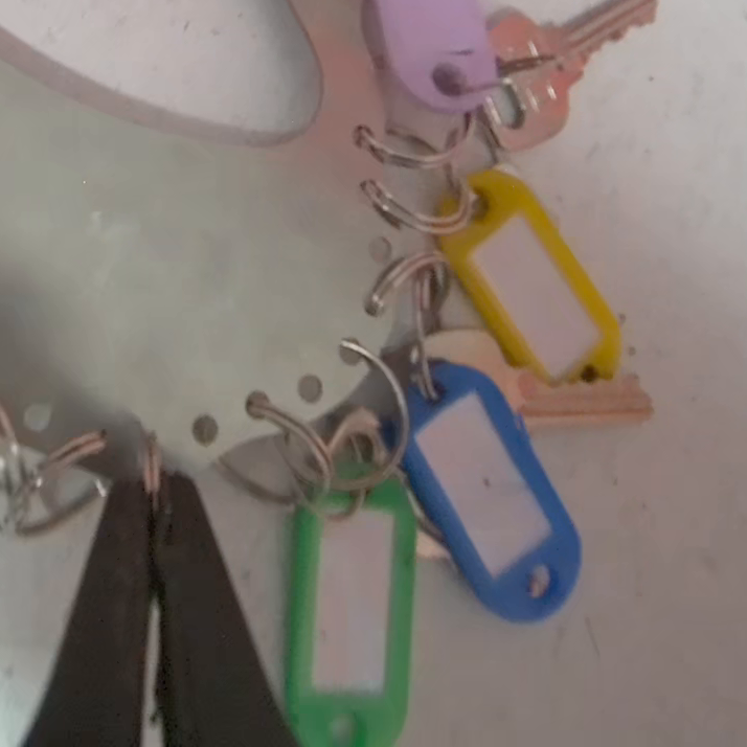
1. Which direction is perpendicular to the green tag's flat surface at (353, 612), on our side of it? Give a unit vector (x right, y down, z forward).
(0.48, 0.18, -0.86)
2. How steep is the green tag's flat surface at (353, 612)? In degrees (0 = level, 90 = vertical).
1°
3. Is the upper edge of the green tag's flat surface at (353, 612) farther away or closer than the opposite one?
closer
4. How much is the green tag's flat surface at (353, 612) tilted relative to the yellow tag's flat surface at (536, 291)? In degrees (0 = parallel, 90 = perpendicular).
2°
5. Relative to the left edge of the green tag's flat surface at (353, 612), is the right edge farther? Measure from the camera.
yes
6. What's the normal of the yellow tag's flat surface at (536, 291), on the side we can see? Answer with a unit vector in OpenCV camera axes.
(0.49, 0.20, -0.85)
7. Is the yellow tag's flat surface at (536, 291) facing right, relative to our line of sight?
yes
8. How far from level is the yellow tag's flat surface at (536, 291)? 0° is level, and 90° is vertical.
3°
